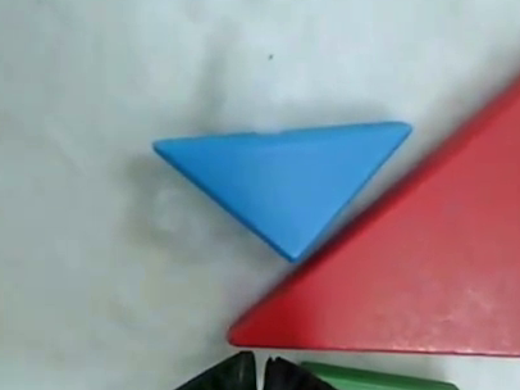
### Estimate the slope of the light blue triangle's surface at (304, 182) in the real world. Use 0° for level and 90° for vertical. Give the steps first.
Normal (right, down, forward): x=0.14, y=0.17, z=-0.98
Up: x=0.05, y=0.13, z=-0.99
Result: 6 degrees

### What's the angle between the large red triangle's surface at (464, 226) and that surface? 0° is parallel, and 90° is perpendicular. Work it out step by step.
Normal (right, down, forward): x=0.02, y=0.14, z=-0.99
Other normal: x=0.14, y=0.17, z=-0.98
Result: 7 degrees

